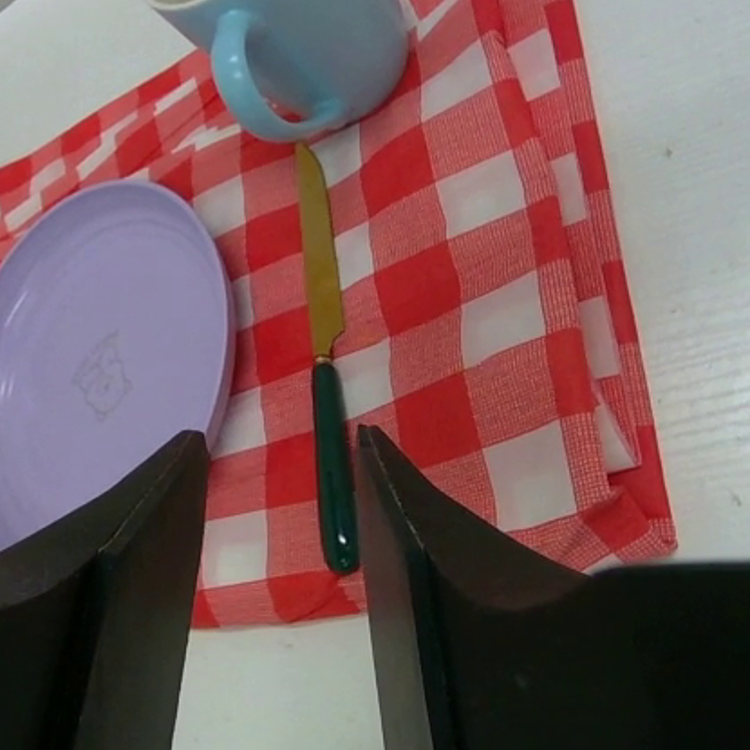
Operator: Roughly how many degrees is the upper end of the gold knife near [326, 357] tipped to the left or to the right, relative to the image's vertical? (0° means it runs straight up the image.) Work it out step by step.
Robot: Ends: upper [312, 142]; lower [340, 574]
Result: 4 degrees left.
